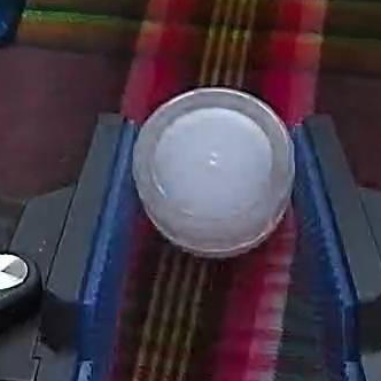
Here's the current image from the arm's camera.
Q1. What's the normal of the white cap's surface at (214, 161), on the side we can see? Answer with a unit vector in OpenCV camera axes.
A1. x=-0.18, y=-0.22, z=-0.96

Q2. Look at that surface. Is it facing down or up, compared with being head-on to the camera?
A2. Up

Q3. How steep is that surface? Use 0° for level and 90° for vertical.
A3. 9°

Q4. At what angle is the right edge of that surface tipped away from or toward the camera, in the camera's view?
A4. 9° toward the camera

